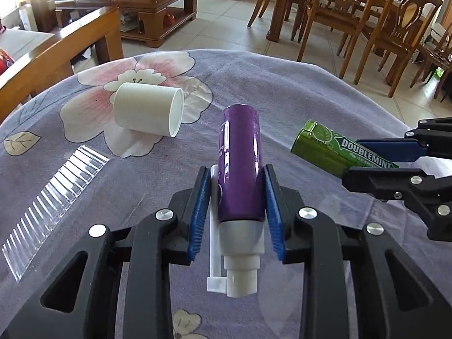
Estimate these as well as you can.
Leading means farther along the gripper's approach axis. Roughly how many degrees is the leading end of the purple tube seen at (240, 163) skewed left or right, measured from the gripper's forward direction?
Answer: left by 1°
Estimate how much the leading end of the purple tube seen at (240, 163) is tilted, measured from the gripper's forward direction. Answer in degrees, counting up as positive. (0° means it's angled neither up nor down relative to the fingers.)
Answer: 34
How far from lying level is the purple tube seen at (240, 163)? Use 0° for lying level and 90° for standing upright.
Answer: 1°
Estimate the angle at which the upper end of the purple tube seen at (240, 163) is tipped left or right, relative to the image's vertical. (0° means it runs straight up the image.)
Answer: left by 2°
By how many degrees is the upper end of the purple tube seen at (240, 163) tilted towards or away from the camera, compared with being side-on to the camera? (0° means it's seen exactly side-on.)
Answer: away by 32°
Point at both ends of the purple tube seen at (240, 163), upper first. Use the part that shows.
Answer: (238, 104) and (242, 221)
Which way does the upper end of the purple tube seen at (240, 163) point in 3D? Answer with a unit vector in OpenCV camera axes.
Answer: x=0.00, y=-0.88, z=0.47
